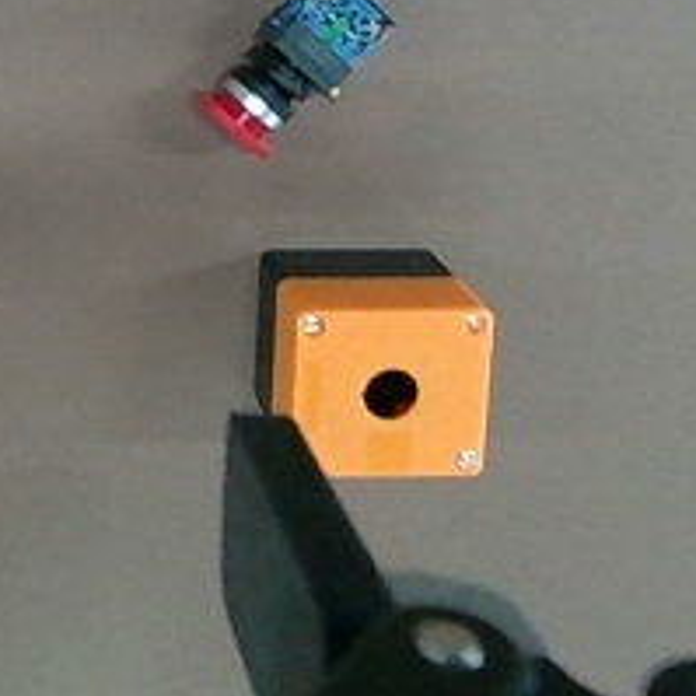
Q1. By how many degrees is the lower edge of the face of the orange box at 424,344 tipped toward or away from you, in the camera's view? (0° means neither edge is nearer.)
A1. 27° away

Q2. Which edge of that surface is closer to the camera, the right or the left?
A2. left

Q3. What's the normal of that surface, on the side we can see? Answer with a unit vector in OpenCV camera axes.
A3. [0.25, 0.44, -0.86]

